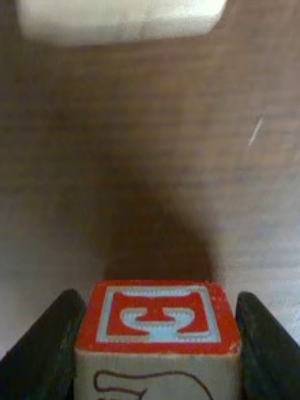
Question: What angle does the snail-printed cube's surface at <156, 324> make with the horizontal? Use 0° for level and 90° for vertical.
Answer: 88°.

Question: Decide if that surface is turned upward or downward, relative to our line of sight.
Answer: Upward.

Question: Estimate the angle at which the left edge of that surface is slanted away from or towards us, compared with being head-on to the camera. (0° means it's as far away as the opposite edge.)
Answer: Towards us by 1°.

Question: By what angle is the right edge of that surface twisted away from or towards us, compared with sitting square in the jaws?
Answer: 0°.

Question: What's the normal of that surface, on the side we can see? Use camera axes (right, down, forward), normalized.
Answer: x=0.00, y=-0.97, z=-0.26

